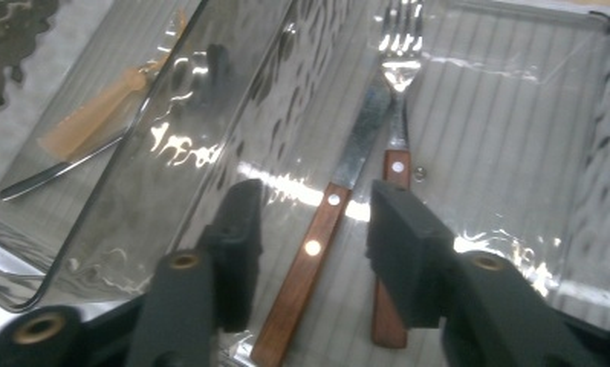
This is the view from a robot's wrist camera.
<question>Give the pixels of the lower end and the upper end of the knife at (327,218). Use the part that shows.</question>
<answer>(261,365) and (390,76)</answer>
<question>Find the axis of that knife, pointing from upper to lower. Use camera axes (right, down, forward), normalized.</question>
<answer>(-0.41, 0.86, -0.31)</answer>
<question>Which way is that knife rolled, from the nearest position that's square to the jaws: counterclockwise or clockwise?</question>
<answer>Clockwise.</answer>
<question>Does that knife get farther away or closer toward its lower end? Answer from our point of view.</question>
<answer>Closer.</answer>
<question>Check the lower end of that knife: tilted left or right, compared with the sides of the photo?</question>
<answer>Left.</answer>
